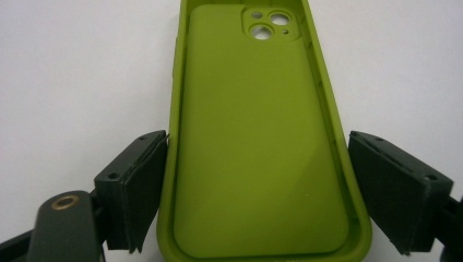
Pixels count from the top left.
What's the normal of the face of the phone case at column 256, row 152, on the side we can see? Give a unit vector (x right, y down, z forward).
x=0.02, y=-0.44, z=-0.90
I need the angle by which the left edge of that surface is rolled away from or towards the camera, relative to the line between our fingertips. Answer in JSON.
{"direction": "towards", "degrees": 1}
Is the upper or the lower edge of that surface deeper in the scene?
upper
